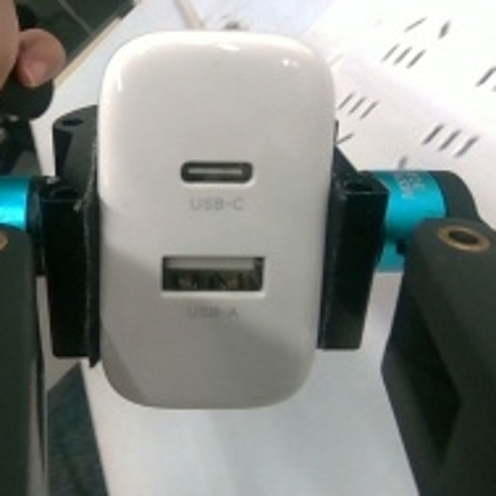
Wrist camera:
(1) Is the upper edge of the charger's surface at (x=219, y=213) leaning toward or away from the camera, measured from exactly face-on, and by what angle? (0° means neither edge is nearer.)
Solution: toward the camera by 17°
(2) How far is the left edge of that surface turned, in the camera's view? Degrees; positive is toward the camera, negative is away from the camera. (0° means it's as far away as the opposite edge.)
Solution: 9
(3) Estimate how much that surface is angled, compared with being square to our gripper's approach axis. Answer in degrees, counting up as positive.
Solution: 5
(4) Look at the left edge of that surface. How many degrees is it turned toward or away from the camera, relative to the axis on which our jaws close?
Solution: toward the camera by 1°
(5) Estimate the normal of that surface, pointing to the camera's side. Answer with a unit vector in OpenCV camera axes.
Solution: (0.19, 0.34, -0.92)
